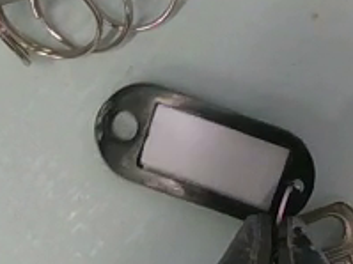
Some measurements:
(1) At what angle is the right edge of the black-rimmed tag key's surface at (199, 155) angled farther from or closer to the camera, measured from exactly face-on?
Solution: 5 degrees closer
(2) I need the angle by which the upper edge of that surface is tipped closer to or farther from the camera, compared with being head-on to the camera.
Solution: 2 degrees closer
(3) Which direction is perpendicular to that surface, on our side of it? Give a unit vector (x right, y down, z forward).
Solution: [-0.12, 0.00, -0.99]
